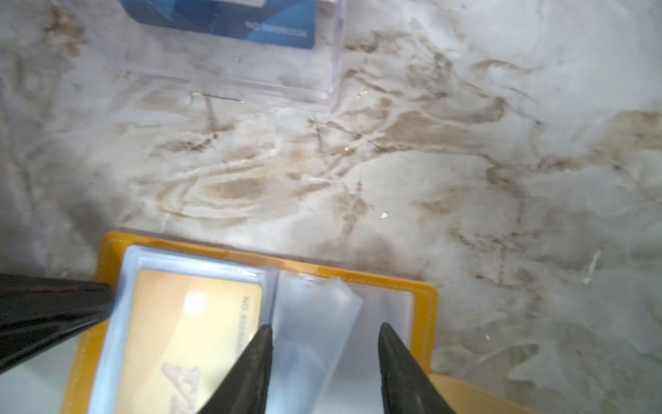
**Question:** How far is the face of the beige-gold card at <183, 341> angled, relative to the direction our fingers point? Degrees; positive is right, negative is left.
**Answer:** 0

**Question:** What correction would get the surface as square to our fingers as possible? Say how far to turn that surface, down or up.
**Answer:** Turn it 31° down

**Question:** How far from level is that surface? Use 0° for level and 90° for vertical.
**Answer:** 2°

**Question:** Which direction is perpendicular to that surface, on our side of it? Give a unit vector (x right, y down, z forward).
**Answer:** x=0.03, y=-0.06, z=-1.00

